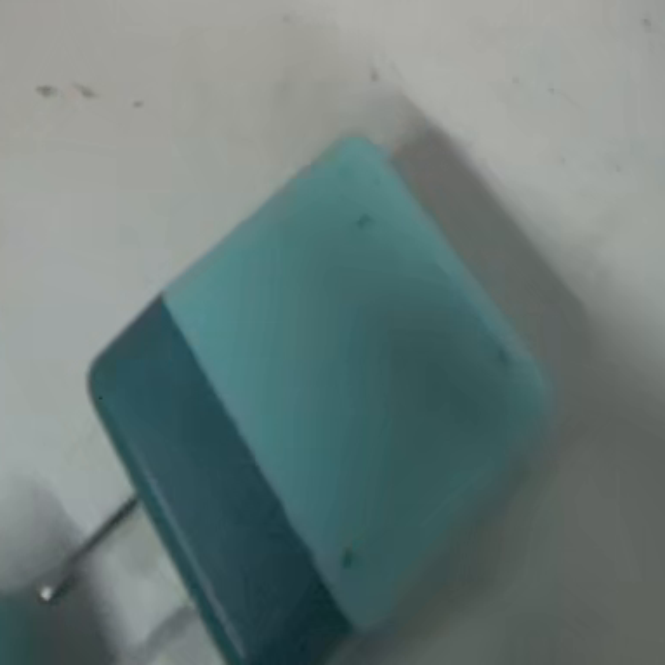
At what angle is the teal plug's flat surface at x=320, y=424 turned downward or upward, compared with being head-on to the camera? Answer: up by 6°
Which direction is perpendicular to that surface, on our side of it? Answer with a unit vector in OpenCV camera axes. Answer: (-0.14, -0.15, -0.98)
